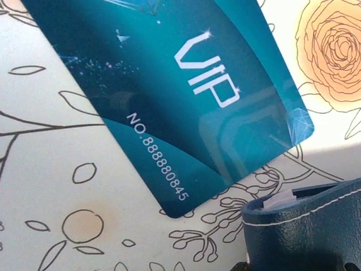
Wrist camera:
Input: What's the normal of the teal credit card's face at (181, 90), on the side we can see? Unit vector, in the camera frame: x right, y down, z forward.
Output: [0.09, 0.00, -1.00]
